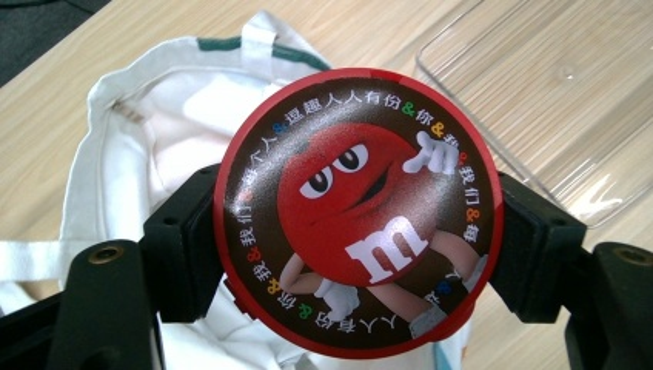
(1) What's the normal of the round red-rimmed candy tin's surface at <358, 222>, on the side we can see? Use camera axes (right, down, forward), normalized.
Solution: x=-0.01, y=0.01, z=-1.00
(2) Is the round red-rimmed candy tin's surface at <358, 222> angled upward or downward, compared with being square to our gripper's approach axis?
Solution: up
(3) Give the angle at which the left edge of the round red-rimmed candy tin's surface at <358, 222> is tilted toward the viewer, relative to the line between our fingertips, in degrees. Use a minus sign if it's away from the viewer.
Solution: 0
